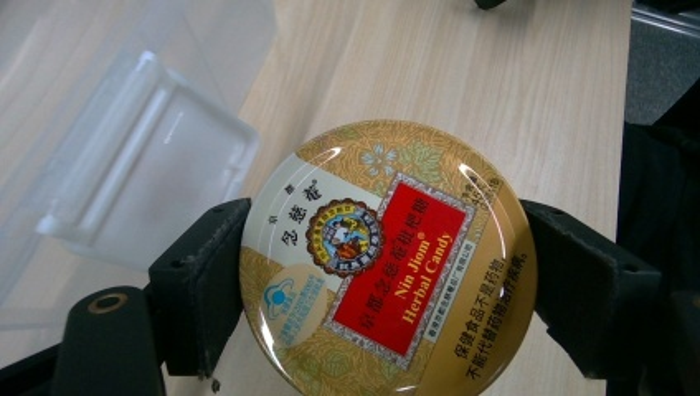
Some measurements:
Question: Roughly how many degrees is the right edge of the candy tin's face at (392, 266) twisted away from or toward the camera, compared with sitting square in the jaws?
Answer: 0 degrees

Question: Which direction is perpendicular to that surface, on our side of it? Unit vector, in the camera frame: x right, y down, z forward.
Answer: x=0.00, y=-0.15, z=-0.99

